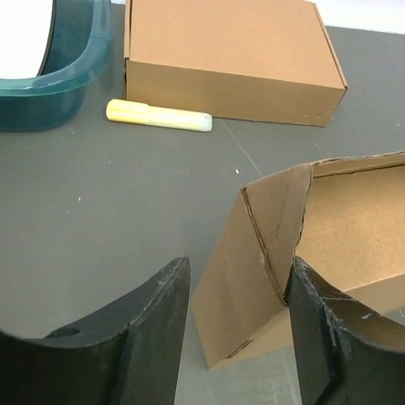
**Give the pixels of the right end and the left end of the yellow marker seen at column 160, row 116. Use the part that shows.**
column 212, row 124 and column 106, row 109

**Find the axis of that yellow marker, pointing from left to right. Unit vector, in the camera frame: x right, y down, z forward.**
[0.98, 0.07, 0.20]

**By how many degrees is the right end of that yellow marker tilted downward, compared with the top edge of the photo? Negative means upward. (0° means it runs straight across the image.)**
8

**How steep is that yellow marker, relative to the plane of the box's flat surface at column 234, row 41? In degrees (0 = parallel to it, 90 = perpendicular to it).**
3 degrees

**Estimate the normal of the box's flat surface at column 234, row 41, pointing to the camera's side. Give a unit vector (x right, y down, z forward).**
[0.17, -0.52, -0.84]

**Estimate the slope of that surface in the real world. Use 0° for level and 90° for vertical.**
0 degrees

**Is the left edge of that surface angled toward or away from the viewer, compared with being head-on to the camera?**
toward

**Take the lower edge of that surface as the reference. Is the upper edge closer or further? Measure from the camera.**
further

